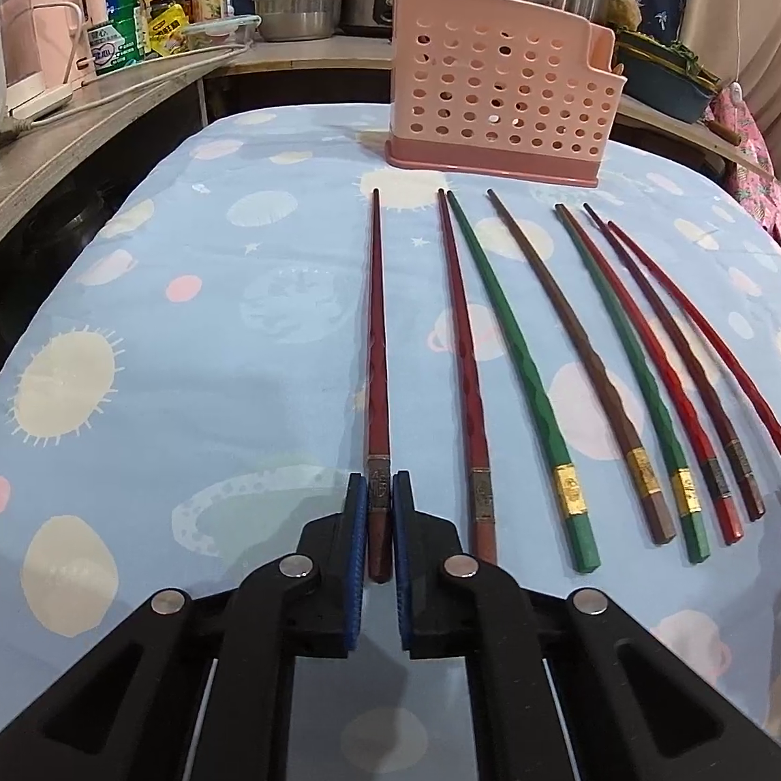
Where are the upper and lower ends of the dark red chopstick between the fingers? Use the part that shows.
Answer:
(x=375, y=189) and (x=380, y=583)
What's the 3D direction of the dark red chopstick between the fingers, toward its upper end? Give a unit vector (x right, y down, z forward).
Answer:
x=-0.03, y=-0.79, z=0.61
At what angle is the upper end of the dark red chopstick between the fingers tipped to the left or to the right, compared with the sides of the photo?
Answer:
1° left
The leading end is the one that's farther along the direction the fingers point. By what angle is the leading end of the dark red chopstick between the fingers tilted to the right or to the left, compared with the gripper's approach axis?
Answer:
1° left
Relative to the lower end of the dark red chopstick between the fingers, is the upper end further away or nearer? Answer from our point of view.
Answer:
further away
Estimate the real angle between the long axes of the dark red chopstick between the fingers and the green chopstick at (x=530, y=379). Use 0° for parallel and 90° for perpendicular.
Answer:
5°
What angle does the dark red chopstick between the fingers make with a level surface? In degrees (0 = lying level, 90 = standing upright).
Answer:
2°
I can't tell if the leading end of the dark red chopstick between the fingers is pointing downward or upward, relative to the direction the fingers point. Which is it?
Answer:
up
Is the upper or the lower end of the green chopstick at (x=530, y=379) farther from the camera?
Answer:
upper
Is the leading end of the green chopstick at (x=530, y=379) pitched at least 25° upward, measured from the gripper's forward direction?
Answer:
yes
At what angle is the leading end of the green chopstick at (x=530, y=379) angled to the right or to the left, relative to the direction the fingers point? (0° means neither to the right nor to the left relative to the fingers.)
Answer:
7° left
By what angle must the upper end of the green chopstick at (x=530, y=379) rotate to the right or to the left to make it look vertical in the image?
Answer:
turn it 20° right
